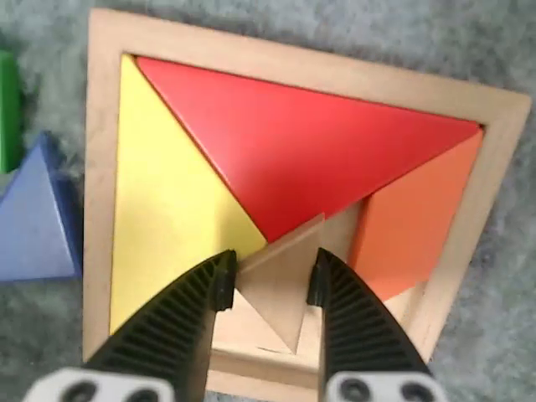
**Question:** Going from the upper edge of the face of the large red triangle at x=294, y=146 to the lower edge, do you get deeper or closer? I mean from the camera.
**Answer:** Deeper.

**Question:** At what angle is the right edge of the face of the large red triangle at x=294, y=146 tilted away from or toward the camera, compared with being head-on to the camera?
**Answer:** 0°.

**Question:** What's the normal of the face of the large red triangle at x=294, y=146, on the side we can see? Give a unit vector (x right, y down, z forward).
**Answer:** (-0.07, 0.30, -0.95)

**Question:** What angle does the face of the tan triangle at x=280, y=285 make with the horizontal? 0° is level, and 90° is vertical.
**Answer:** 4°.

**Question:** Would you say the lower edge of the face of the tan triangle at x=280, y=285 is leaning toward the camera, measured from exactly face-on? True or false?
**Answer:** False.

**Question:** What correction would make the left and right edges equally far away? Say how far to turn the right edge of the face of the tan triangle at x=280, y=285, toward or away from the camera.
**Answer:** Turn it 4° away from the camera.

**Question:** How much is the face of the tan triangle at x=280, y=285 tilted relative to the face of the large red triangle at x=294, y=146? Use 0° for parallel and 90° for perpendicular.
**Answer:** 2°.

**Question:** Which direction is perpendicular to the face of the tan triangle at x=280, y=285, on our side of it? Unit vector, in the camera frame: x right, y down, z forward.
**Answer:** (-0.09, 0.27, -0.96)

